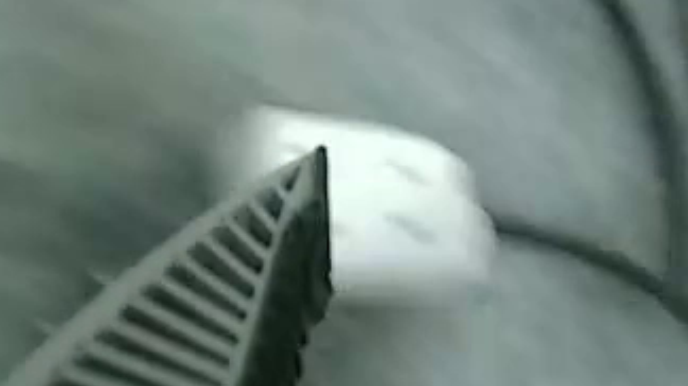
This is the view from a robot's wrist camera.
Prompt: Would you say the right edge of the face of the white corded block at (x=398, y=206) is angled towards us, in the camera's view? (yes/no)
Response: No.

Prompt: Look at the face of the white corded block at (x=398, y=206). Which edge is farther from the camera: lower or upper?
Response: The upper edge.

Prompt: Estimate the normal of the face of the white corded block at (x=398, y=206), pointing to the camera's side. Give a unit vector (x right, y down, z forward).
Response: (0.56, -0.25, -0.79)

